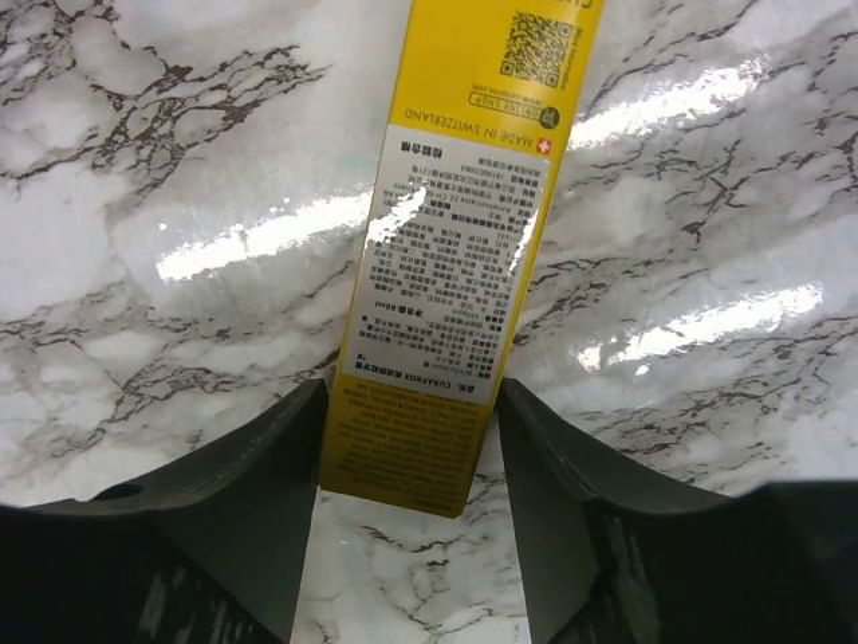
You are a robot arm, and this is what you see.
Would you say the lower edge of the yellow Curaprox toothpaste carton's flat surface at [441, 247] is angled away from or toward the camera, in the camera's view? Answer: away from the camera
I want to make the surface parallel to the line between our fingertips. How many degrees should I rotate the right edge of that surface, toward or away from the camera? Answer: turn it away from the camera by 3°
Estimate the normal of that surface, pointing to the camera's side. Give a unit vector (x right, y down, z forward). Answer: (-0.05, 0.33, -0.94)
